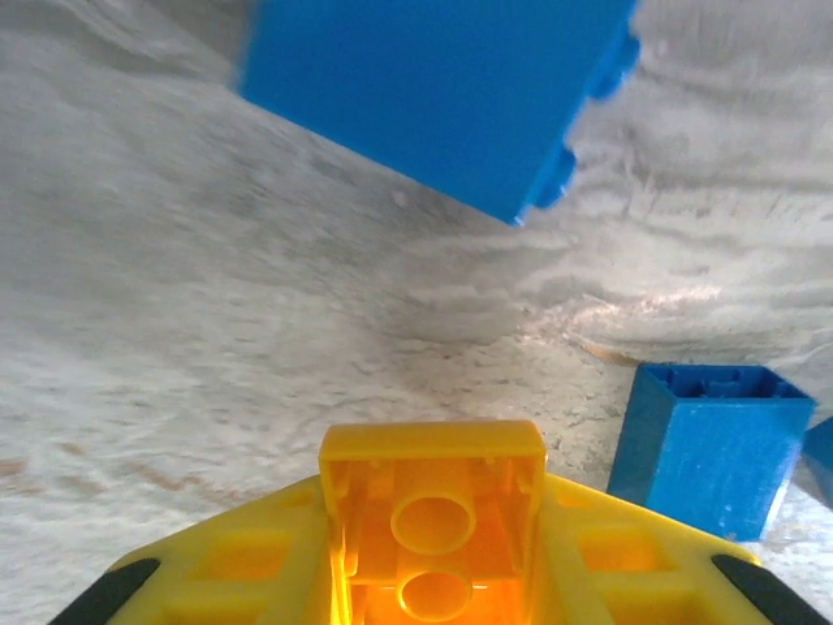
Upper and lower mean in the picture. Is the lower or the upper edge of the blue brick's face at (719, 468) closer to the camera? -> Upper
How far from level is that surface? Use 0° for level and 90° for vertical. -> 0 degrees
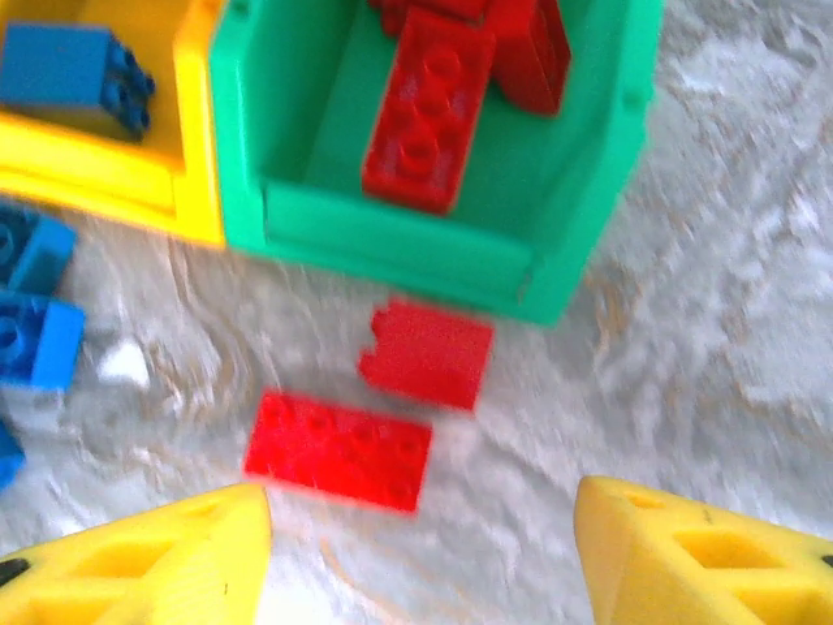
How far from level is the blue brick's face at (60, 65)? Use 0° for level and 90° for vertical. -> 2 degrees
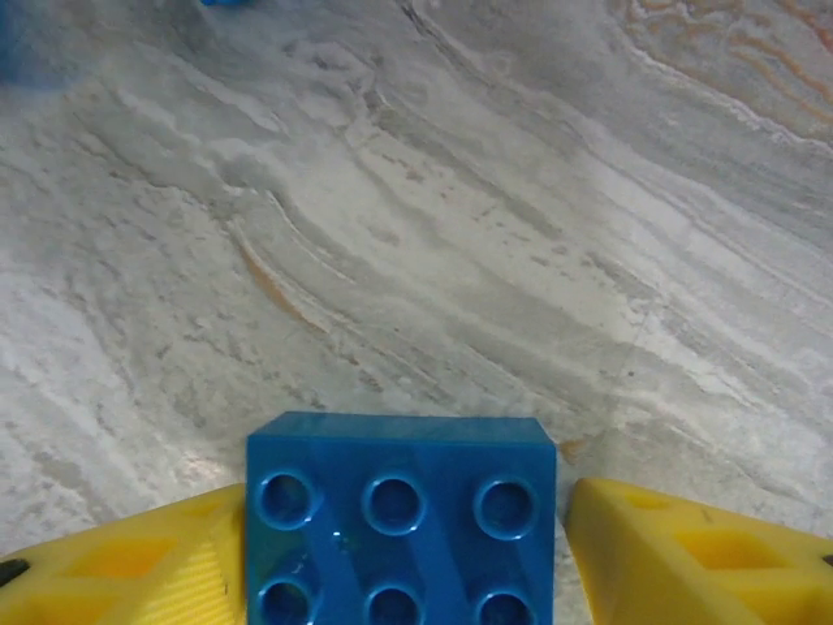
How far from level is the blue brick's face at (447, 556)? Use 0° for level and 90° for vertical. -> 2 degrees
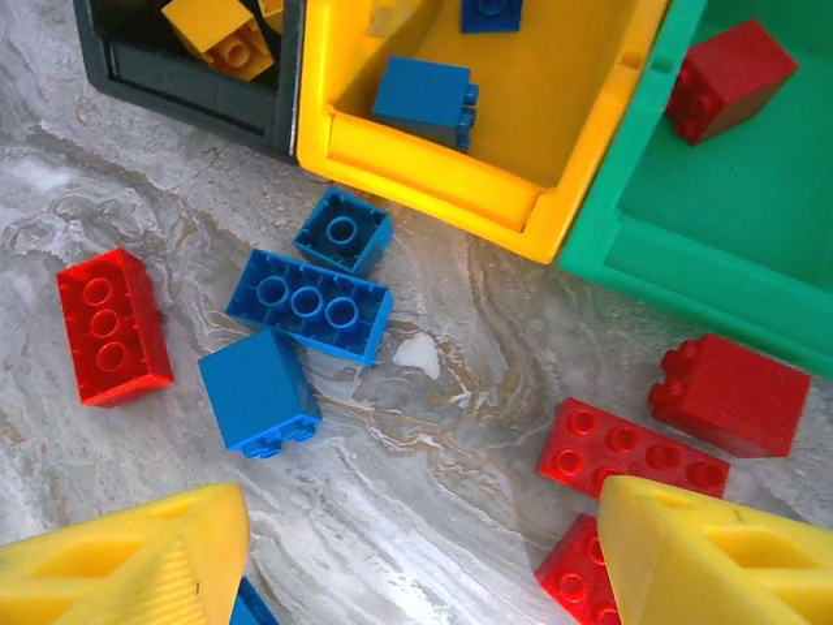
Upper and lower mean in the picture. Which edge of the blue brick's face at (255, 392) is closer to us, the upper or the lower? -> Lower
